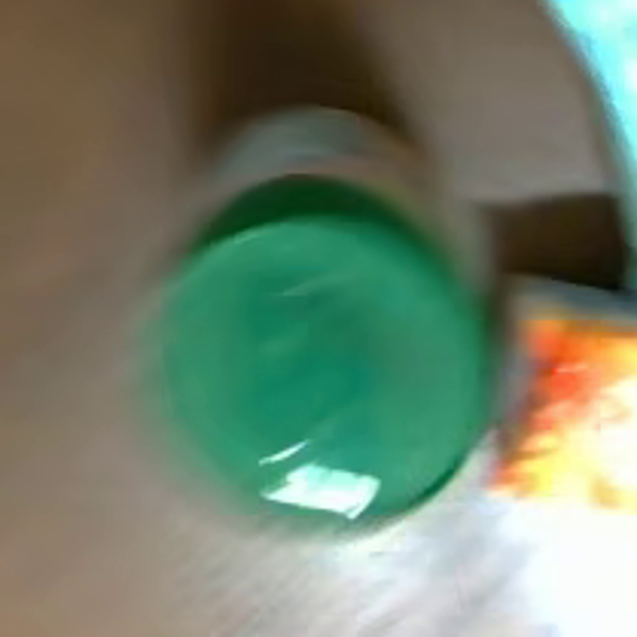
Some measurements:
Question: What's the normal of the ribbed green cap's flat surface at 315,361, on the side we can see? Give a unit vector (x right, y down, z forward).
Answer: x=-0.05, y=0.46, z=-0.89

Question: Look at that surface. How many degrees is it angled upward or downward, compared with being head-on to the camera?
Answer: 29 degrees downward

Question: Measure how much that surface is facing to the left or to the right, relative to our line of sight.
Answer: 4 degrees to the left

